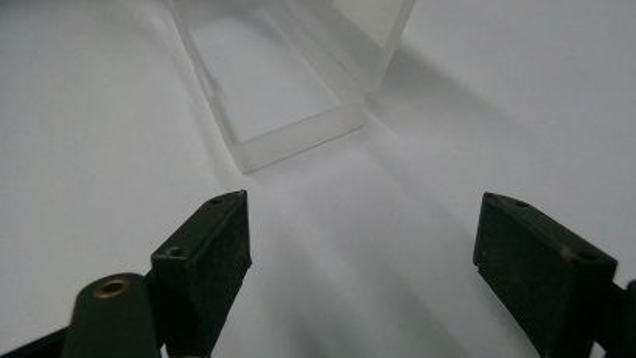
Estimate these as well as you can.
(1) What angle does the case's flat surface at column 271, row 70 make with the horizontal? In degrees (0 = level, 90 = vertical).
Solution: 1°.
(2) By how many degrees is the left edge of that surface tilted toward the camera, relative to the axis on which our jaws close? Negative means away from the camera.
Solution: -6
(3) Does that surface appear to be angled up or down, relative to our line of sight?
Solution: Up.
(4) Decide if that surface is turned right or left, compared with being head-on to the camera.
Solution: Left.
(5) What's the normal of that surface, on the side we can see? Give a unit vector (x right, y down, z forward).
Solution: (-0.12, -0.62, -0.78)
